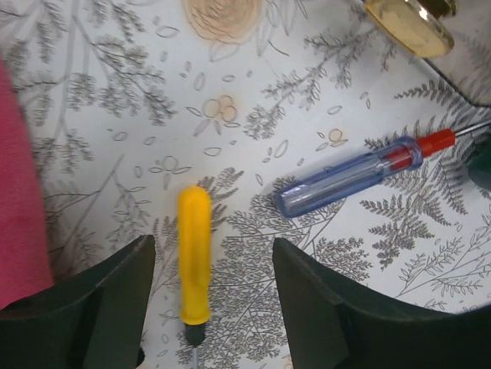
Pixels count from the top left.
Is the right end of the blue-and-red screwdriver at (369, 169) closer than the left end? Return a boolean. false
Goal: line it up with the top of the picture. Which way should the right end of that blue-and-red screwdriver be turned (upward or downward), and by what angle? turn it down by 23 deg
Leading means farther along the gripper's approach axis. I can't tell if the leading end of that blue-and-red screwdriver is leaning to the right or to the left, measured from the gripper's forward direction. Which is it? right
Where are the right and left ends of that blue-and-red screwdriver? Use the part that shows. (489, 118) and (277, 208)
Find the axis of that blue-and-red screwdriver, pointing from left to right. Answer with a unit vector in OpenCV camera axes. [0.92, -0.38, 0.11]
